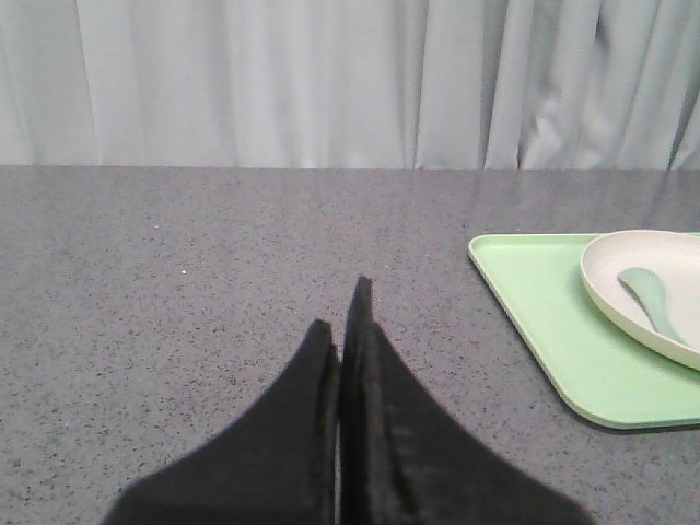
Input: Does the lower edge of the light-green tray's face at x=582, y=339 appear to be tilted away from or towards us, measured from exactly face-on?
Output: towards us
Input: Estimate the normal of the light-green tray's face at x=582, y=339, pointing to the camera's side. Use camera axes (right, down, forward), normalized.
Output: (0.07, -0.86, -0.50)
